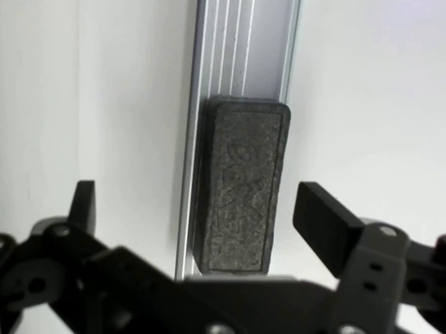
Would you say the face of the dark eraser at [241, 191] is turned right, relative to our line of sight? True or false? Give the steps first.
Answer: Normal (right, down, forward): (0.28, 0.25, -0.93)
Result: true
